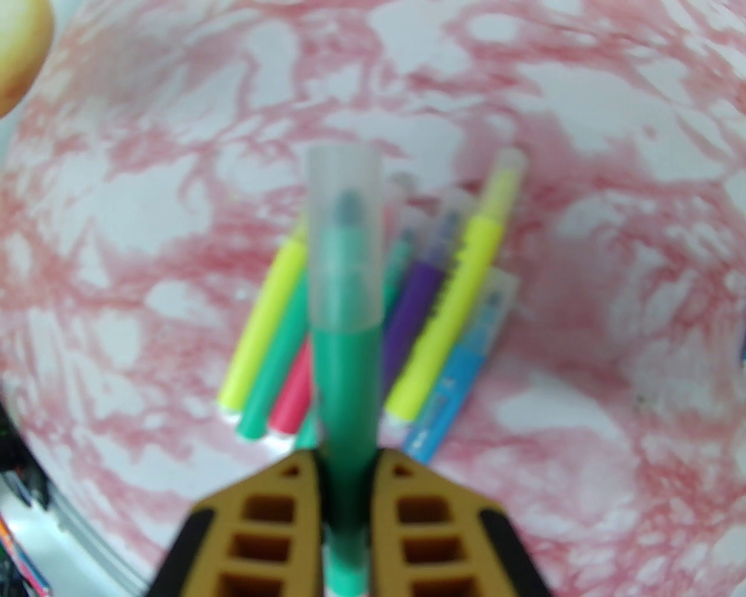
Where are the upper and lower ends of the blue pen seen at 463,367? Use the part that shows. 508,273 and 411,457
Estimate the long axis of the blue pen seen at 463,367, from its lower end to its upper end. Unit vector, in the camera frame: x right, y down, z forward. [0.44, -0.90, -0.03]
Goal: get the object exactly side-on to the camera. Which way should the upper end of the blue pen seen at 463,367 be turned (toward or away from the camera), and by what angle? turn it away from the camera by 5°
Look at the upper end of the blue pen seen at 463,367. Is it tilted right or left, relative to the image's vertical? right
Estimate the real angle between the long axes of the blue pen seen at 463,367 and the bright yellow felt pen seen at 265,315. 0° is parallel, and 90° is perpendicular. 2°
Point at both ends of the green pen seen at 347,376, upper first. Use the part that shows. 346,144 and 348,596
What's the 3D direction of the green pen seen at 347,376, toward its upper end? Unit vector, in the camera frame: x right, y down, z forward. [0.01, -0.98, -0.19]
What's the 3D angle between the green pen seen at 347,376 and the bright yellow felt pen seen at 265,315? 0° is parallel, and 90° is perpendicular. 26°
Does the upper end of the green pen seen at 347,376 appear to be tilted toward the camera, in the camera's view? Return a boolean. true
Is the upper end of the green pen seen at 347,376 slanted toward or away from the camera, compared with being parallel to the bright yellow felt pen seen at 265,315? toward the camera
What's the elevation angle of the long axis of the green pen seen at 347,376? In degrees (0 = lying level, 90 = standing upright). 13°
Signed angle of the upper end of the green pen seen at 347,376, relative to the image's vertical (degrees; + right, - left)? 0
